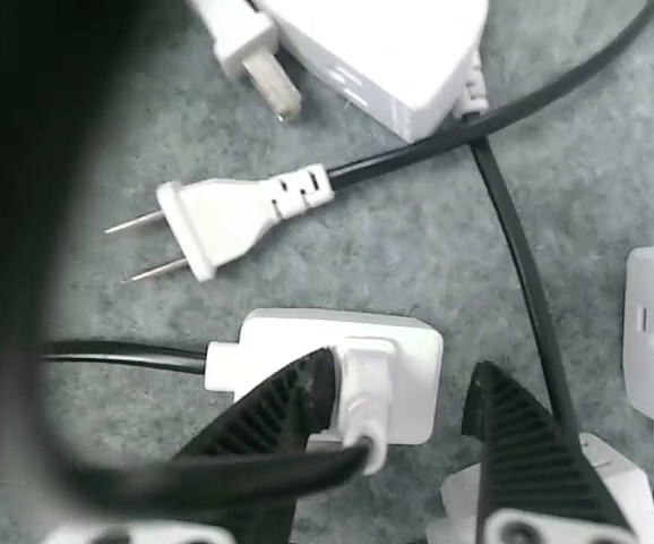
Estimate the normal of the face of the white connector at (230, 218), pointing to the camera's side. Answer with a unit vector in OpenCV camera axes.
(0.07, 0.21, -0.98)
